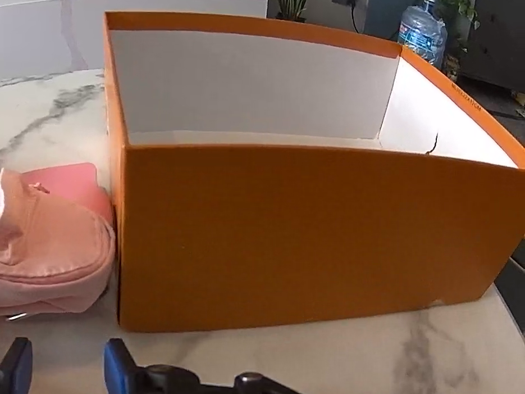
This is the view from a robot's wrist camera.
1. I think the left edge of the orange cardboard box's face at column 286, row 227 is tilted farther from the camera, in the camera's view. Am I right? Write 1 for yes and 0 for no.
0
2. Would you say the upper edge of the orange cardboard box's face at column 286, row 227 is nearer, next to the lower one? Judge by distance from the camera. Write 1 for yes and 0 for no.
1
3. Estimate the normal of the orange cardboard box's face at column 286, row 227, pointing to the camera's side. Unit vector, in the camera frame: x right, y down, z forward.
(0.30, 0.61, -0.73)
